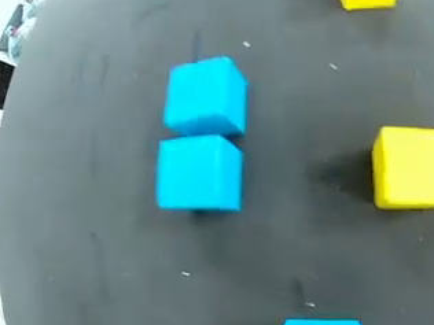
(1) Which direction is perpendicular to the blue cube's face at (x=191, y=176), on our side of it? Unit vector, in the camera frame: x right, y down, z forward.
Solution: x=-0.40, y=-0.21, z=-0.89
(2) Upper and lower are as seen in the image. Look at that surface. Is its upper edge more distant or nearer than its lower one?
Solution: more distant
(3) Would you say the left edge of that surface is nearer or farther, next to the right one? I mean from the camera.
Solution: farther
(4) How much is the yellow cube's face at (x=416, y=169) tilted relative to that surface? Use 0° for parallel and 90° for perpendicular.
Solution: 1 degree
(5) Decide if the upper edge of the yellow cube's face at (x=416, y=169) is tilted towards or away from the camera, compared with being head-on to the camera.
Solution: away
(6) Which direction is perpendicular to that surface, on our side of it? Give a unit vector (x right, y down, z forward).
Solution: x=-0.40, y=-0.21, z=-0.89
